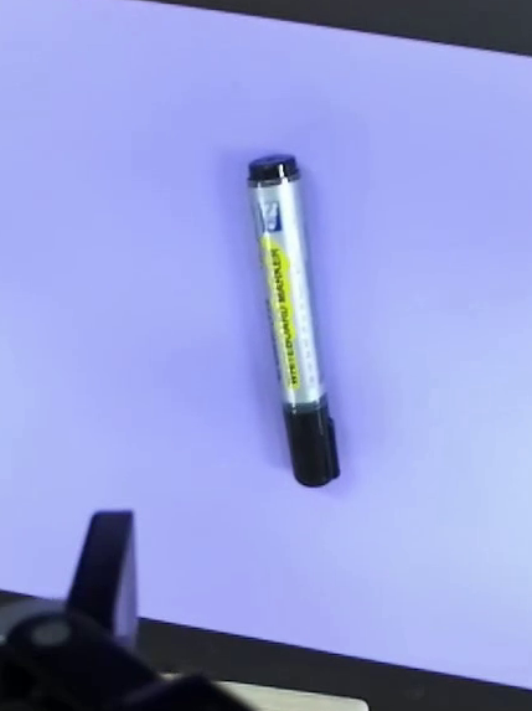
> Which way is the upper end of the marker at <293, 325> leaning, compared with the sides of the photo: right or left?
left
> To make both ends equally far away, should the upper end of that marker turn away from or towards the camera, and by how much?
turn it away from the camera by 21 deg
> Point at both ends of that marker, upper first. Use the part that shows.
<268, 157> and <318, 487>
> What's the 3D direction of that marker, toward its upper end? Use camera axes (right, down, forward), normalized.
(-0.16, -0.91, -0.38)
